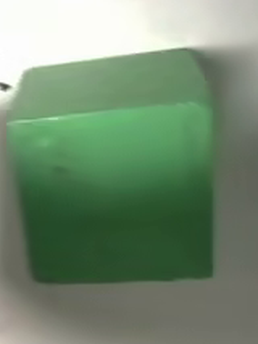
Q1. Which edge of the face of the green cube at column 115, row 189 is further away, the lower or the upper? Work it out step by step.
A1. Normal (right, down, forward): [0.03, 0.29, -0.96]
Result: the lower edge

